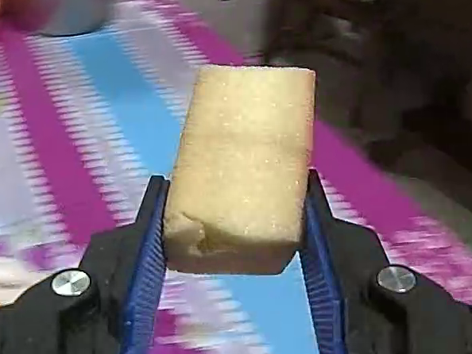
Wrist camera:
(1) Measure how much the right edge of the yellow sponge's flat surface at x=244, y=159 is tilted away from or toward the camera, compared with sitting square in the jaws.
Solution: Away by 3 degrees
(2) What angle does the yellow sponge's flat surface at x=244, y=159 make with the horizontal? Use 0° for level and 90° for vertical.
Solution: 20 degrees
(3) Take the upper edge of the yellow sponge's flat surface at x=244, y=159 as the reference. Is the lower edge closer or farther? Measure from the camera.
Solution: Closer
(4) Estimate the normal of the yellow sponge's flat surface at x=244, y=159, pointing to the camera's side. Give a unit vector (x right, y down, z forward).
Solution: [0.07, -0.45, -0.89]
